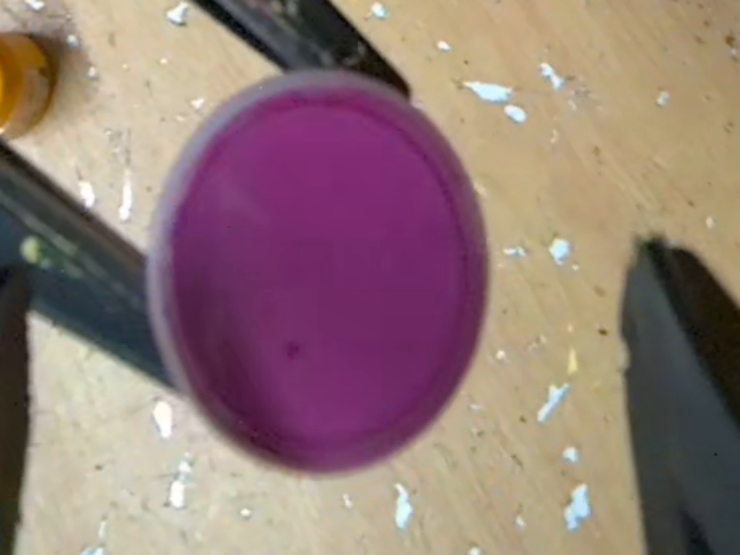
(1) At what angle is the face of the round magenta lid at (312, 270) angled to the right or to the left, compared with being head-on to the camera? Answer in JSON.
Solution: {"direction": "right", "degrees": 3}
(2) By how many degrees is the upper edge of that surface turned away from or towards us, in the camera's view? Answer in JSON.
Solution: {"direction": "towards", "degrees": 13}
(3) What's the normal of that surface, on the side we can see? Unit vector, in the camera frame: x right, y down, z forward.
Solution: (0.09, 0.23, -0.97)
